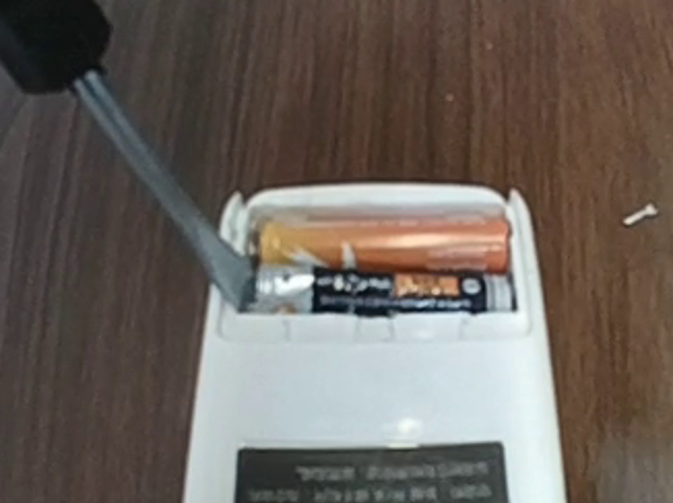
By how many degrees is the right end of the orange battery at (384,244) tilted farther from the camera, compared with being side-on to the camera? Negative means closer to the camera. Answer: -1
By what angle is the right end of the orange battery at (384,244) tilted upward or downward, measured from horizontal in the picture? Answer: 0°.
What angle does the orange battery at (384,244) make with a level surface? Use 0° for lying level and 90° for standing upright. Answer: 21°.
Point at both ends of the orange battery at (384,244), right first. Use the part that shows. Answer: (508,245) and (259,243)
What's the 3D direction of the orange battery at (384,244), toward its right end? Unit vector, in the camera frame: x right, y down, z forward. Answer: x=1.00, y=0.01, z=-0.09
